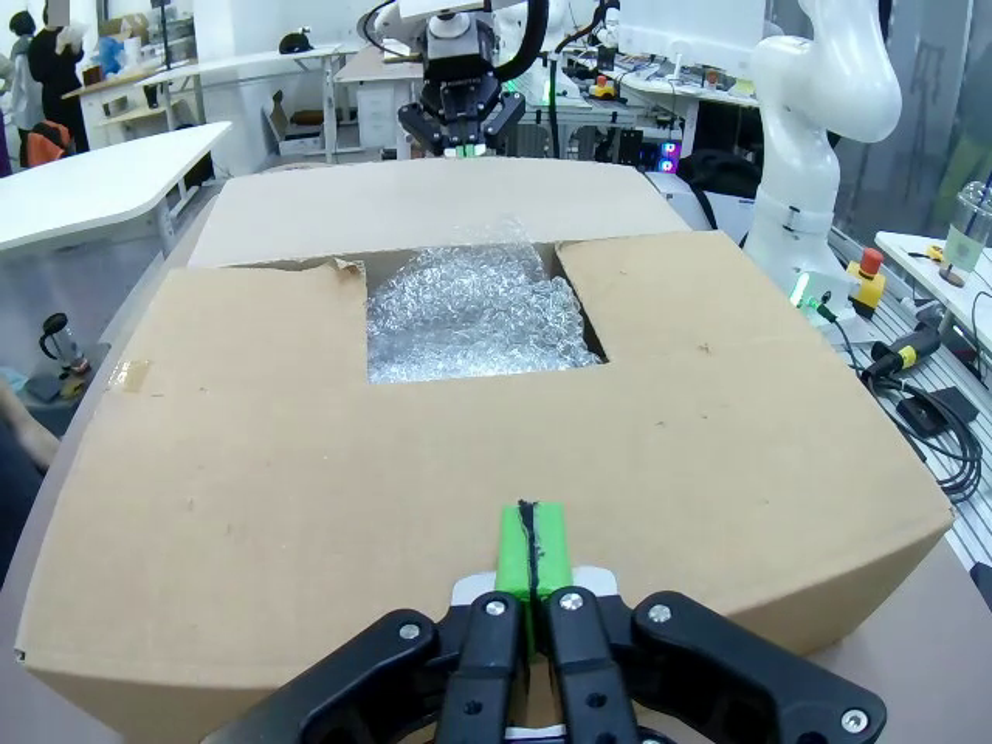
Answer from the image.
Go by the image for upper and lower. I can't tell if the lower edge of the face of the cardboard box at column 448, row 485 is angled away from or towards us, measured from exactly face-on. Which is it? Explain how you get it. Normal (right, down, forward): (0.03, -0.78, -0.62)
Result: towards
